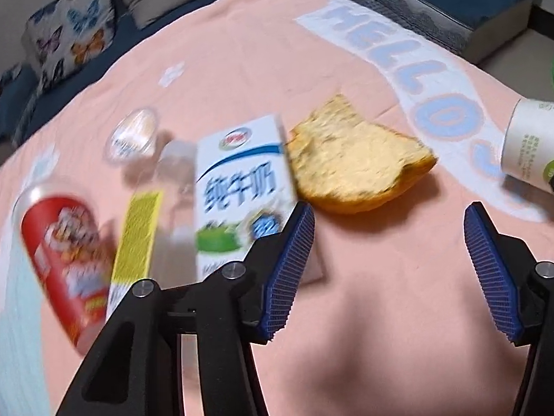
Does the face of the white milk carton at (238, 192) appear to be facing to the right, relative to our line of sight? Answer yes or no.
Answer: no
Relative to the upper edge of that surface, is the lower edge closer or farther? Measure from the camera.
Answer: closer
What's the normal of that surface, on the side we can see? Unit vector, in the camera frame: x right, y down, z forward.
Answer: [-0.31, -0.48, -0.82]
